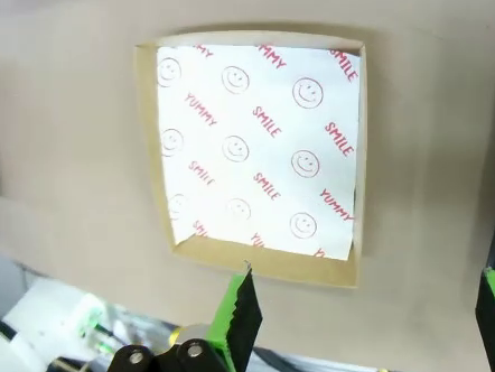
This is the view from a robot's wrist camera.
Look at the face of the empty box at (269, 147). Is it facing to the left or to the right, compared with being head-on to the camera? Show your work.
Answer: Normal (right, down, forward): [-0.40, 0.45, -0.79]
Result: left
